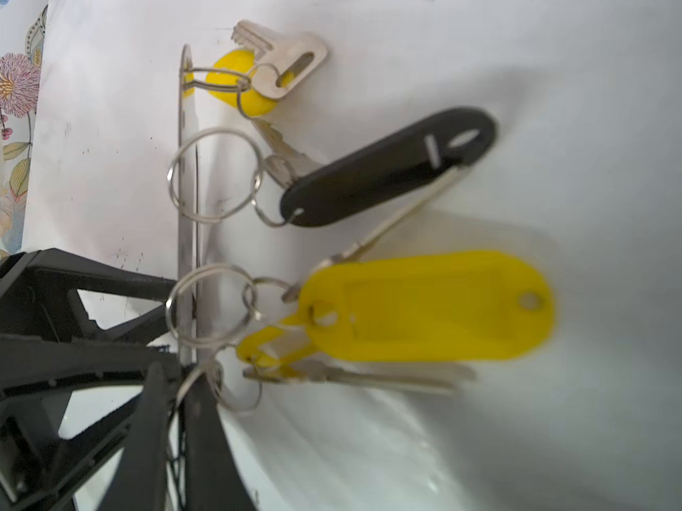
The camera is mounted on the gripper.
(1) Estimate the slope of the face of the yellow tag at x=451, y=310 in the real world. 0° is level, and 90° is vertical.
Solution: 20 degrees
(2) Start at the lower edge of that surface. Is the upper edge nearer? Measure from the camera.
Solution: Yep
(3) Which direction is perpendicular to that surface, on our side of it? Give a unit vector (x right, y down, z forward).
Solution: [-0.22, 0.16, -0.96]
